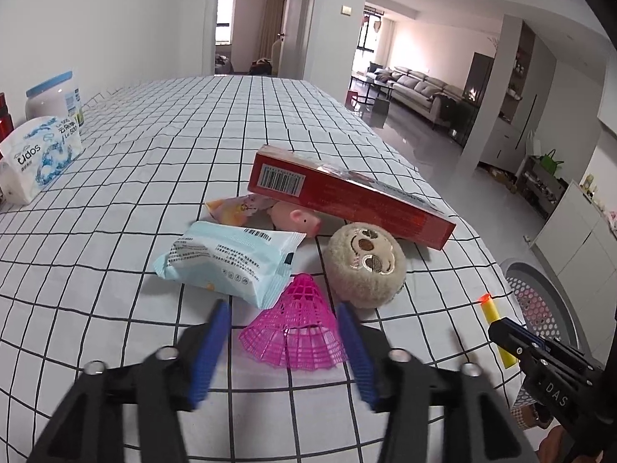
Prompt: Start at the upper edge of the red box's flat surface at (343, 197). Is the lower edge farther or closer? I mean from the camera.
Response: farther

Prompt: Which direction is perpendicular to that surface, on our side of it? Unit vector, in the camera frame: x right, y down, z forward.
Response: [0.07, 0.41, -0.91]

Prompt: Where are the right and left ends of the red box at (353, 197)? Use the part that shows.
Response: (452, 234) and (252, 167)

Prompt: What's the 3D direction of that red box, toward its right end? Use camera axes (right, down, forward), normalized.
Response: [0.95, 0.26, 0.20]

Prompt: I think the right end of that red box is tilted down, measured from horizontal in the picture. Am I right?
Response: yes

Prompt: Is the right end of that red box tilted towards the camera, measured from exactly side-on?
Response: no

